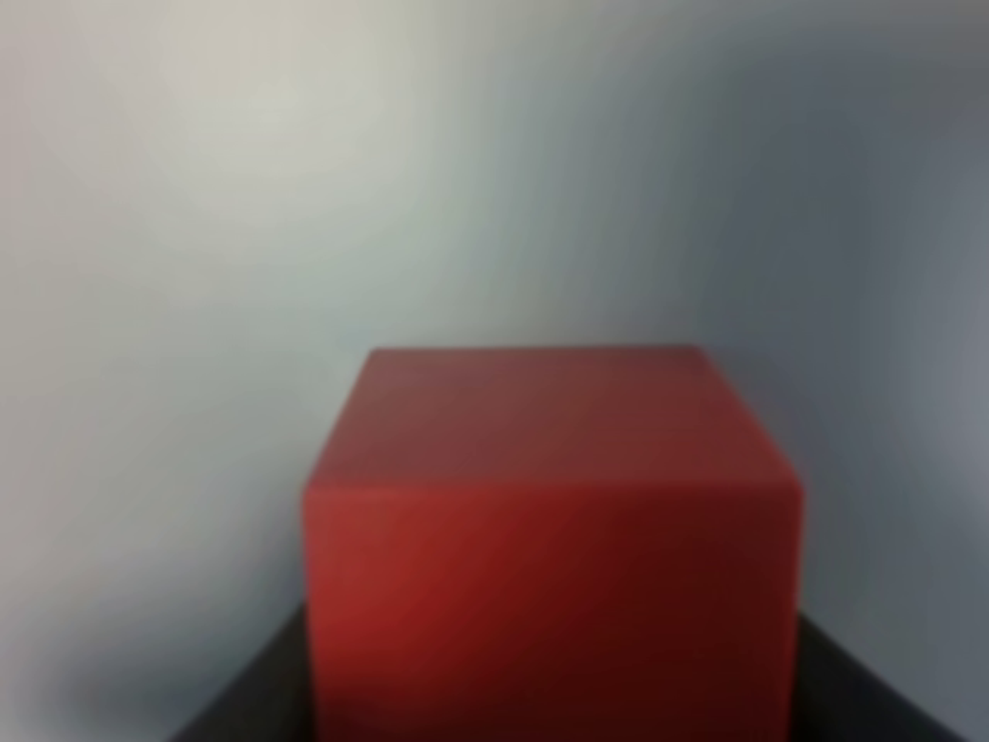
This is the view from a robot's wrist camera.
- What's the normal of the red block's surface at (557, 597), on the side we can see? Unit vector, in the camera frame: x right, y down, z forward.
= (0.03, 0.27, -0.96)
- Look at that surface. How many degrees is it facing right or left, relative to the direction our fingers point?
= 0°
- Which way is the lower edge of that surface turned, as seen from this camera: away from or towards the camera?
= Away
